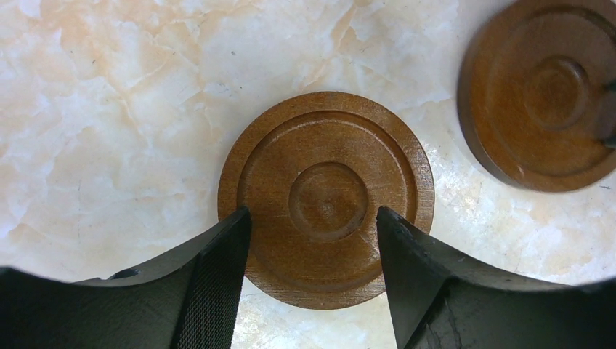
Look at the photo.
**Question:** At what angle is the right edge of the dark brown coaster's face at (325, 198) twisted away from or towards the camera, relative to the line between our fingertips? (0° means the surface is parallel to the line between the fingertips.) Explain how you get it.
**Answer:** Normal (right, down, forward): [0.06, 0.06, -1.00]
Line between the fingertips: [1.00, 0.00, -0.02]
Result: Away from the camera by 4°

